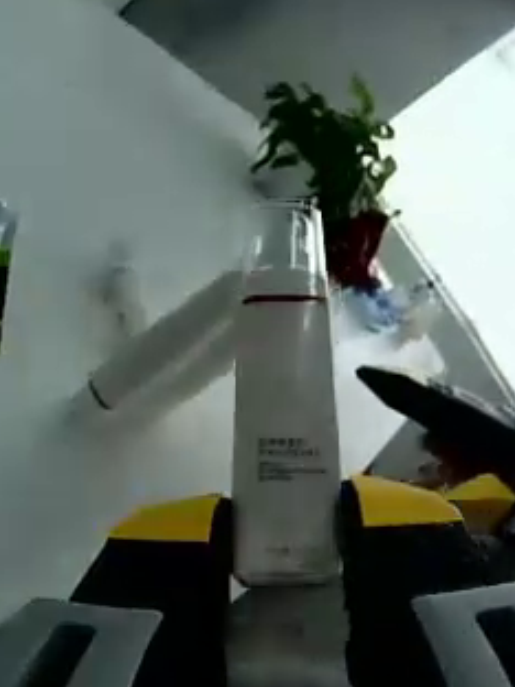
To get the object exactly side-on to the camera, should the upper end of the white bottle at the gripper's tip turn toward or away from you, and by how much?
turn it toward me by 26°
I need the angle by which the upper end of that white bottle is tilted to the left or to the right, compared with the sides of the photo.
0°
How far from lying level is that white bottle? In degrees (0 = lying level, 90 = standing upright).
17°
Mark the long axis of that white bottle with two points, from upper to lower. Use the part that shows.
282,203 and 283,585
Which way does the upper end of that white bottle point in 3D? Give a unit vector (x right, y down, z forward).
x=0.03, y=-0.88, z=0.48
